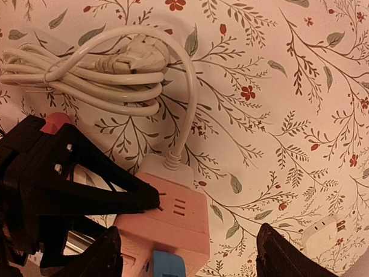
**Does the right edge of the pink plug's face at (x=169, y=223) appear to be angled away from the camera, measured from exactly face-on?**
Yes

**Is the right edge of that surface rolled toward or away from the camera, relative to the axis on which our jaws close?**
Away from the camera

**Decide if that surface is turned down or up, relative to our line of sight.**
Up

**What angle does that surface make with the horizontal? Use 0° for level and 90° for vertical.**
84°

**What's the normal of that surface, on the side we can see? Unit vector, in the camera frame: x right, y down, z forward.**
x=0.37, y=-0.85, z=-0.38

